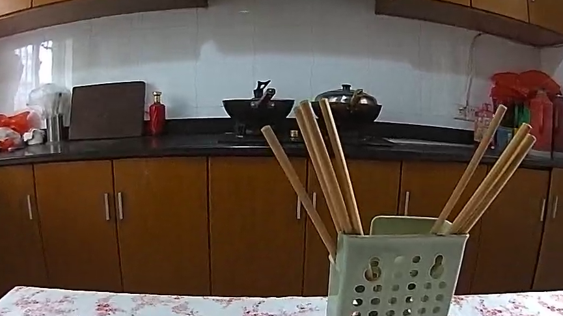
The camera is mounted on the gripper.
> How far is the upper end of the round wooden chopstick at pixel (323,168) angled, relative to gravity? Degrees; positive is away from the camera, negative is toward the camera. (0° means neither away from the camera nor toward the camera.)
-13
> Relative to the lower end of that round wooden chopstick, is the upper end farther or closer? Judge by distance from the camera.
closer
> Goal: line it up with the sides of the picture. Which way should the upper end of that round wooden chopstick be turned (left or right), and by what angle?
turn it 19 degrees right
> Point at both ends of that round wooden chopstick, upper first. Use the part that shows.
(299,102) and (345,233)
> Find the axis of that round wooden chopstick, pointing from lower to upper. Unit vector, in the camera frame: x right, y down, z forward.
x=-0.35, y=-0.90, z=-0.26
